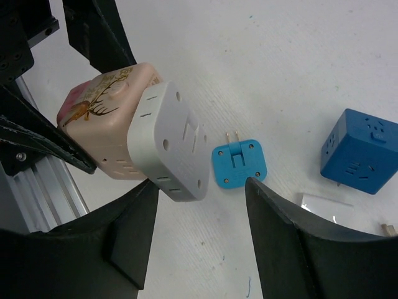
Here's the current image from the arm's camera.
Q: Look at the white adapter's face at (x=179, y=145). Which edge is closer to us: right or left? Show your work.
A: Normal (right, down, forward): x=0.88, y=-0.16, z=-0.45
Result: left
